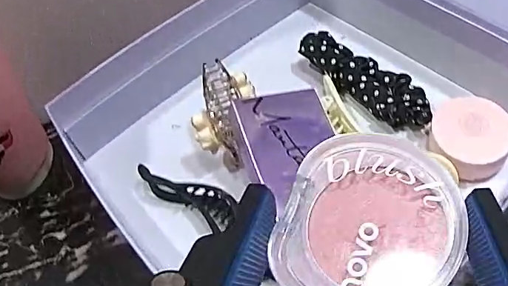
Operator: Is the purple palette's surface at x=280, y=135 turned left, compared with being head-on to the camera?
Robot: no
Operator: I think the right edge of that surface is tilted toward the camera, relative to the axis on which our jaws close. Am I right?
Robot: no
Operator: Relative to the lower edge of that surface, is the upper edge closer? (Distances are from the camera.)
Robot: no
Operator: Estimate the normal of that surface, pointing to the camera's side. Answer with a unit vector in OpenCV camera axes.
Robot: (0.17, -0.49, -0.86)
